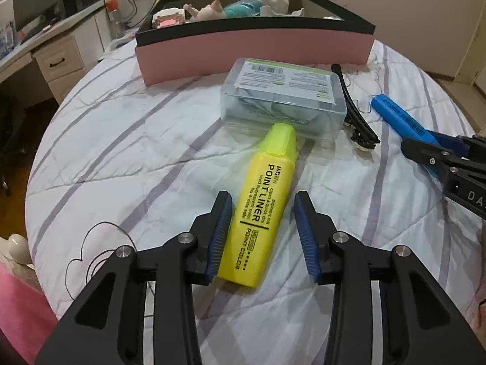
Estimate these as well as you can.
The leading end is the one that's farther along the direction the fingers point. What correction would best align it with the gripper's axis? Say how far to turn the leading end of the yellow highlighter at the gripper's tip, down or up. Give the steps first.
Ends: upper (285, 123); lower (236, 283)
Axis, lower to upper (right, down, forward): [0.31, -0.88, 0.35]
Fingers: [0.07, -0.44, 0.90]
Result: Turn it 41° down
